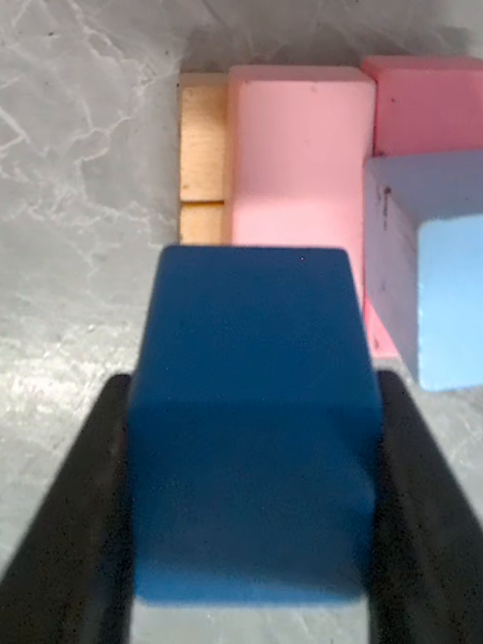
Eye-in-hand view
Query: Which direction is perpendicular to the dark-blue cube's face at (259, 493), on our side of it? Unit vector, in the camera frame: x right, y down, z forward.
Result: (-0.03, 0.47, -0.88)
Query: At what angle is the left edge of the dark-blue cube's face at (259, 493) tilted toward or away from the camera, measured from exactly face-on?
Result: Away by 1°
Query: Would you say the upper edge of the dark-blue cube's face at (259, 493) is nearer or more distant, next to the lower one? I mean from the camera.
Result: Nearer
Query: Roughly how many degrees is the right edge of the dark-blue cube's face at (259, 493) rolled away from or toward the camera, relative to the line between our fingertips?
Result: Toward by 2°
